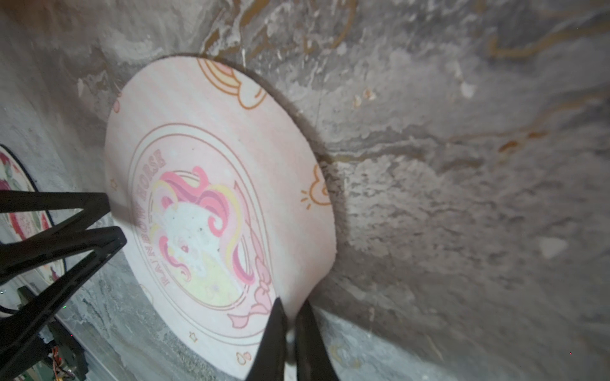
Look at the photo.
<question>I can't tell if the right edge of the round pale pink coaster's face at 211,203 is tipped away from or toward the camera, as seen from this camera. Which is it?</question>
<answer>Toward.</answer>
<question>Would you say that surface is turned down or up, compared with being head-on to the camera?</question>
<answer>Down.</answer>
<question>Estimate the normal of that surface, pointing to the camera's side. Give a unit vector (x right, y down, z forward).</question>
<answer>[-0.40, 0.26, -0.88]</answer>
